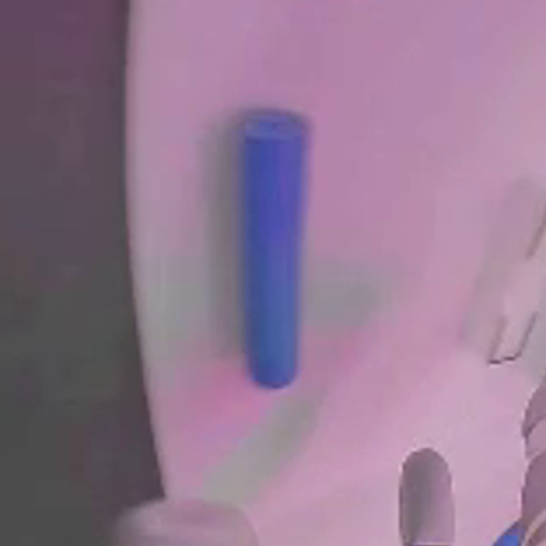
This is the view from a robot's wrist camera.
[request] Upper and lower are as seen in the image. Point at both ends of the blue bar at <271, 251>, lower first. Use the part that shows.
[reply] <275, 387> and <274, 109>
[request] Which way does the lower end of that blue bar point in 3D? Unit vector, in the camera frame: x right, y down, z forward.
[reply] (0.03, 0.86, 0.51)
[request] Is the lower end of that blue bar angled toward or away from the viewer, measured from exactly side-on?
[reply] away
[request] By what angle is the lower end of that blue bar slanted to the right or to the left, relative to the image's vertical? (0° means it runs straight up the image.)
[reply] 0°
